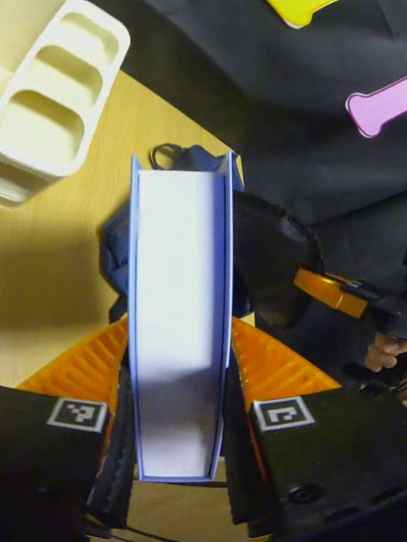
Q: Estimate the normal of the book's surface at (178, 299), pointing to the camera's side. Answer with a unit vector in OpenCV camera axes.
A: x=0.11, y=0.04, z=-0.99
